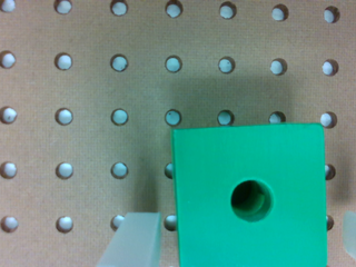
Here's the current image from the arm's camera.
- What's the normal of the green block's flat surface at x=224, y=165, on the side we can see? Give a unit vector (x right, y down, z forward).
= x=0.08, y=0.05, z=-1.00
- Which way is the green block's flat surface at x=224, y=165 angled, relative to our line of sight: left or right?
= right
